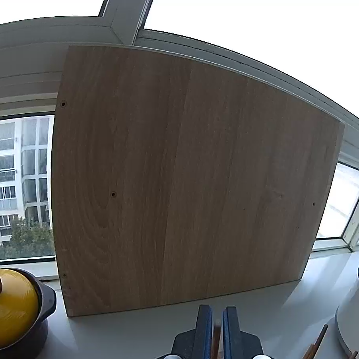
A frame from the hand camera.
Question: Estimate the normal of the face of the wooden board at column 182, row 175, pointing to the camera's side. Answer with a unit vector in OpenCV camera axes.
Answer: [0.34, 0.20, -0.92]

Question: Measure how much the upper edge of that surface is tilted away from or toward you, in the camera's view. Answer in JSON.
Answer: {"direction": "toward", "degrees": 12}

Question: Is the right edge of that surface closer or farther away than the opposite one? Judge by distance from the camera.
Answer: Farther away.

